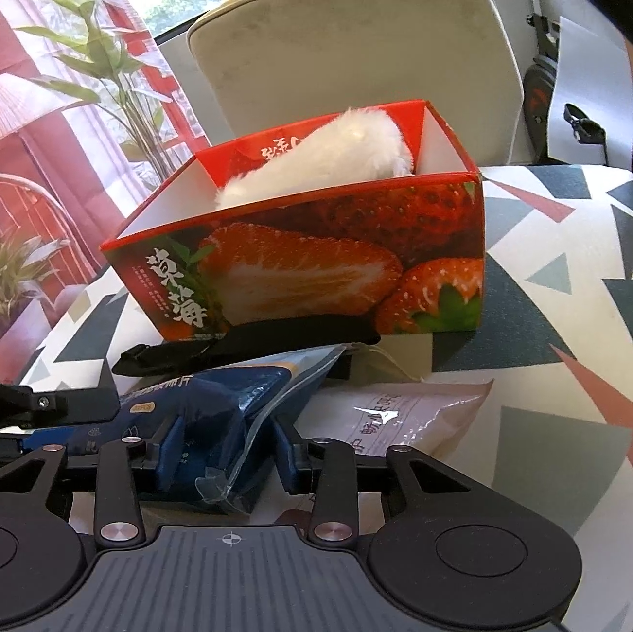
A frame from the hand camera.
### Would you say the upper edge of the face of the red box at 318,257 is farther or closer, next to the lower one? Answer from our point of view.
Closer.

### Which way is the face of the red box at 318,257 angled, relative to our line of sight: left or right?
Left.

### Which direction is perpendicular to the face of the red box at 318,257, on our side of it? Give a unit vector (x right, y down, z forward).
(-0.18, 0.70, -0.69)

